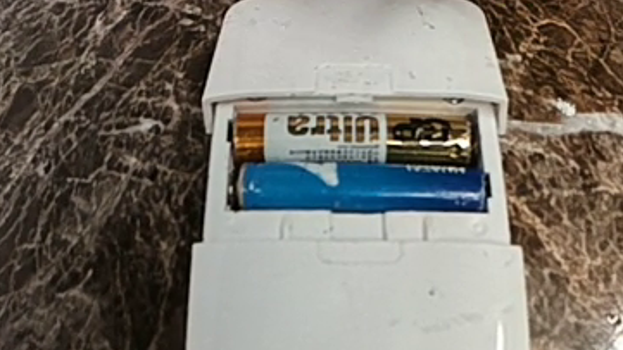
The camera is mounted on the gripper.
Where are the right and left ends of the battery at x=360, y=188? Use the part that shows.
x=486, y=192 and x=233, y=189
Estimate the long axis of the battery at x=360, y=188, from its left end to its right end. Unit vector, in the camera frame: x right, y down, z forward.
(1.00, 0.00, -0.05)
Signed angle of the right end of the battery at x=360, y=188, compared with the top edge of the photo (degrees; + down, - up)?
1
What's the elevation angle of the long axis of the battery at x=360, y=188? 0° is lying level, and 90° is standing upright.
0°.
